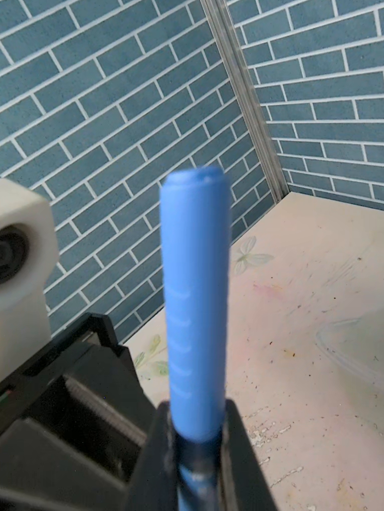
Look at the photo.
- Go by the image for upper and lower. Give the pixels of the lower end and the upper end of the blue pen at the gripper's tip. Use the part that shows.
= (197, 510) and (193, 167)
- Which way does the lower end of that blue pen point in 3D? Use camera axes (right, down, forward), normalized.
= x=0.01, y=0.90, z=0.43
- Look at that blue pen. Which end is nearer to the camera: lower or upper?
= Upper
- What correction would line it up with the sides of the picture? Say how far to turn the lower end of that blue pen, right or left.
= Turn it left by 1 deg
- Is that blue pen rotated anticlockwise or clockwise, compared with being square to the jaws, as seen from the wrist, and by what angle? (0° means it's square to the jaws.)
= Anticlockwise by 1 deg
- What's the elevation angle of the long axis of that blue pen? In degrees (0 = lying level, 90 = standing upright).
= 63 deg
